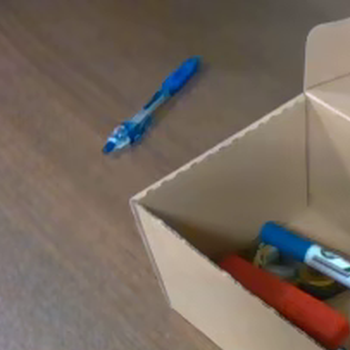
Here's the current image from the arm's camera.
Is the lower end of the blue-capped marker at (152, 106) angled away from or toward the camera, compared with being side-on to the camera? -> Toward
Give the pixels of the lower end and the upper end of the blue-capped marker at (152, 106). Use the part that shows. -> (107, 155) and (197, 57)
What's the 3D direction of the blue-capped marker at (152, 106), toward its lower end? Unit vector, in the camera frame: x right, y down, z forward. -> x=-0.51, y=0.66, z=-0.56
